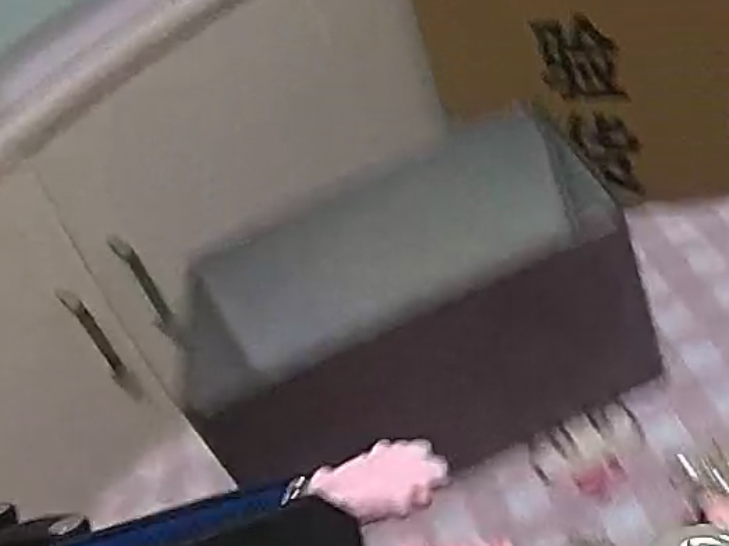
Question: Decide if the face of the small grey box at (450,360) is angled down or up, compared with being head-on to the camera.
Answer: down

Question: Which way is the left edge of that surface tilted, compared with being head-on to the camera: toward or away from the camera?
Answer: toward

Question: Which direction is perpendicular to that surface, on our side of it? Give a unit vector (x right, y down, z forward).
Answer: (0.13, 0.47, -0.87)

